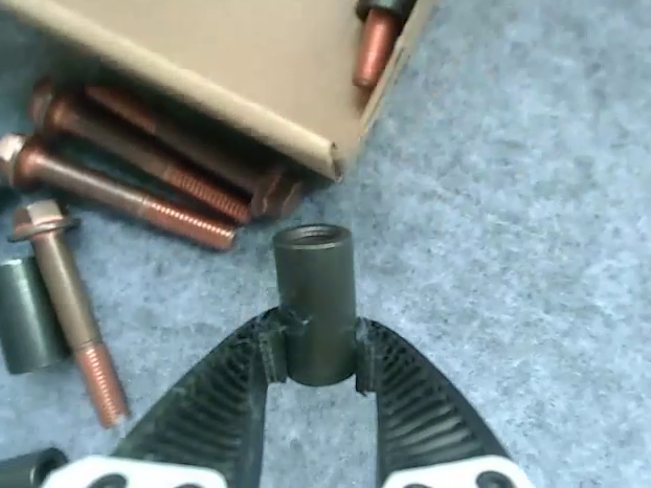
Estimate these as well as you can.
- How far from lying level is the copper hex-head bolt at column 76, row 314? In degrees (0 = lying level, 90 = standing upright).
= 7 degrees
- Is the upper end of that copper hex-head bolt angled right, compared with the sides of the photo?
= no
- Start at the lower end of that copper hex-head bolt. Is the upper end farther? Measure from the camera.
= no
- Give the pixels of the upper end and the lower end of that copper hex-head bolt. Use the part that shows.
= column 33, row 202 and column 118, row 423
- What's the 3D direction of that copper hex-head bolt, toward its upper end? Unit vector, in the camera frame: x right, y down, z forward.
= x=-0.27, y=-0.95, z=-0.17
